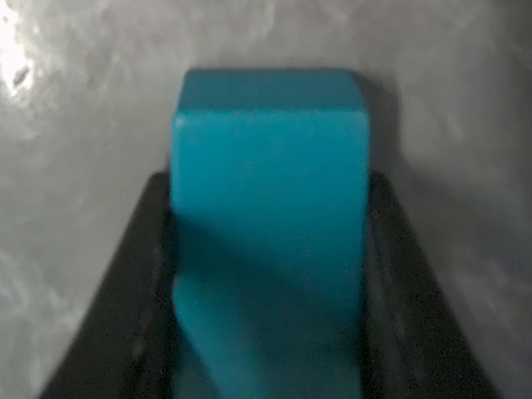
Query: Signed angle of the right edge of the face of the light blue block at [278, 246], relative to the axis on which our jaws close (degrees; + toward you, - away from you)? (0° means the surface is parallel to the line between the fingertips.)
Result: -2
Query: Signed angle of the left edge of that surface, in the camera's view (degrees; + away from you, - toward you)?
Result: -7
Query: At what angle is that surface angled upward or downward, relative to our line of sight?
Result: Downward by 35 deg
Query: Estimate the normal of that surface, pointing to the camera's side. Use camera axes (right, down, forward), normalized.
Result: (0.08, 0.52, -0.85)
